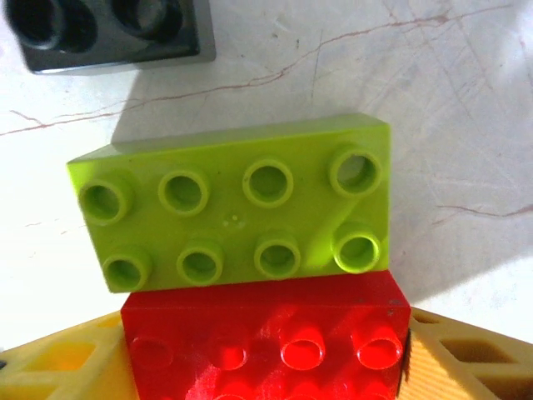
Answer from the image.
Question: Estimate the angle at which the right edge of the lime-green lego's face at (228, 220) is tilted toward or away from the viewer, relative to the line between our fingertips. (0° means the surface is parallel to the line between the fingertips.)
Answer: Toward the viewer by 1°.

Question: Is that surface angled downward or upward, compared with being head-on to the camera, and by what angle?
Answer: Downward by 22°.

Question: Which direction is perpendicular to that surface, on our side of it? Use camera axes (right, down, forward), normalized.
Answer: x=-0.02, y=0.32, z=-0.95

